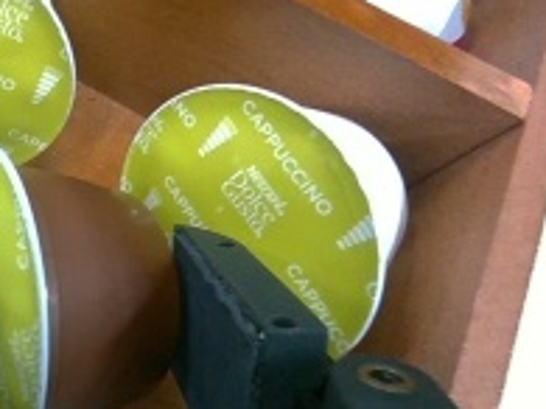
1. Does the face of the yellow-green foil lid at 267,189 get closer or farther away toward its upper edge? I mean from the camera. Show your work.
Normal (right, down, forward): (-0.50, 0.22, -0.84)
Result: closer
